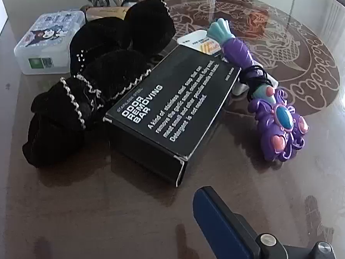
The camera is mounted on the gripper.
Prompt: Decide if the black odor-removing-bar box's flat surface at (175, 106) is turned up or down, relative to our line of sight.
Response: up

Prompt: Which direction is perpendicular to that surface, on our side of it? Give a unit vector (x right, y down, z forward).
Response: x=0.12, y=-0.62, z=-0.78

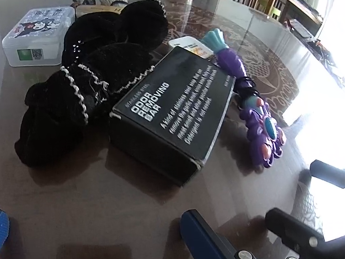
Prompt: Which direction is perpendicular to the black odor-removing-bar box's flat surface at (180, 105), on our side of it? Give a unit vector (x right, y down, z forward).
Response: x=0.31, y=-0.58, z=-0.75

